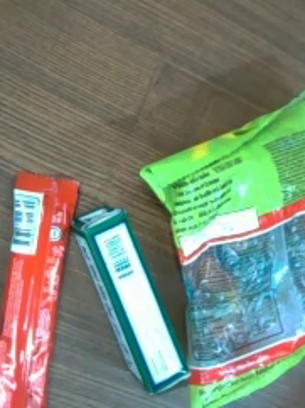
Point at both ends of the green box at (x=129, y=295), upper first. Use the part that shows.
(x=93, y=210) and (x=168, y=388)
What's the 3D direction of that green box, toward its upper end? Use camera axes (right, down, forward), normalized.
x=-0.38, y=-0.90, z=-0.19
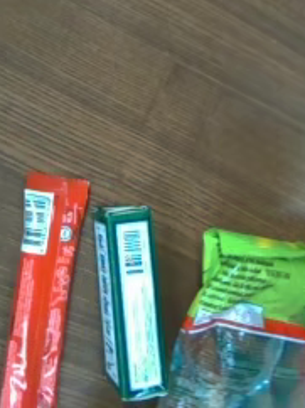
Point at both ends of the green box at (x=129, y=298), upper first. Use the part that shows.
(x=120, y=206) and (x=139, y=400)
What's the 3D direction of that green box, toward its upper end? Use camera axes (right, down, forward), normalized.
x=-0.09, y=-0.99, z=-0.11
